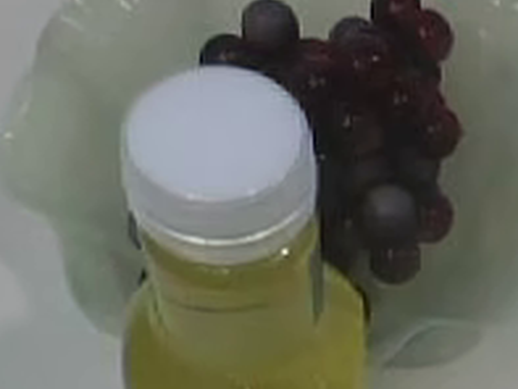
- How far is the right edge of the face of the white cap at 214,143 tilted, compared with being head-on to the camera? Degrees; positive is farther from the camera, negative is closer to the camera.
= -8
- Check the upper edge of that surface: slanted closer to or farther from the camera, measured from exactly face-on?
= Farther.
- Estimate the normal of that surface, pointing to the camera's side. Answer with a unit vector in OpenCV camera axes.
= [-0.09, -0.57, -0.82]
